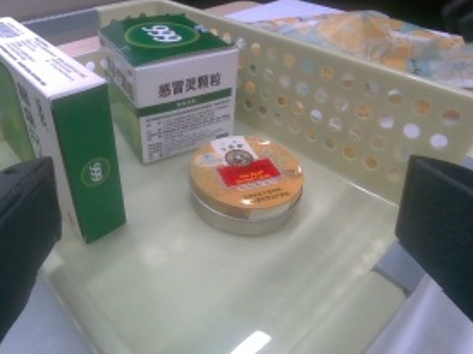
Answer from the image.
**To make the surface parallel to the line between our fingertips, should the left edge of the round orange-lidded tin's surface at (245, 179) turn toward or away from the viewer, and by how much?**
0°

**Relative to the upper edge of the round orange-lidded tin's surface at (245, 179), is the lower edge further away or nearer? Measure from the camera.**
nearer

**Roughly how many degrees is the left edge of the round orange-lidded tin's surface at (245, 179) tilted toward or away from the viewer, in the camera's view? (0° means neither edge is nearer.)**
8° toward

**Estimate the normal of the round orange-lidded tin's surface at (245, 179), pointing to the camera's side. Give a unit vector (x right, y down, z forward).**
(0.08, -0.74, -0.67)

